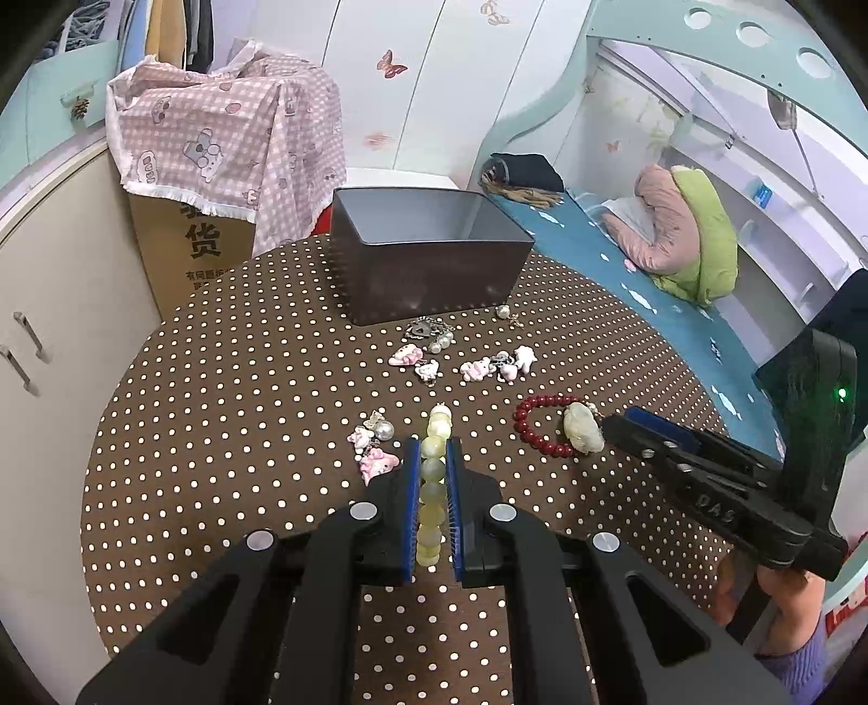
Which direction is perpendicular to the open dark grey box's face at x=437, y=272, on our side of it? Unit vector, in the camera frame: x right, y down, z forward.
x=0.41, y=0.73, z=-0.54
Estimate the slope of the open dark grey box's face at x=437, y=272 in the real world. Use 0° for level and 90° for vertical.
89 degrees
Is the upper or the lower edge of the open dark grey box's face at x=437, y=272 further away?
Lower
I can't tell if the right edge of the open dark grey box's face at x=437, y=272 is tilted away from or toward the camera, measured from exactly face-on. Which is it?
Away
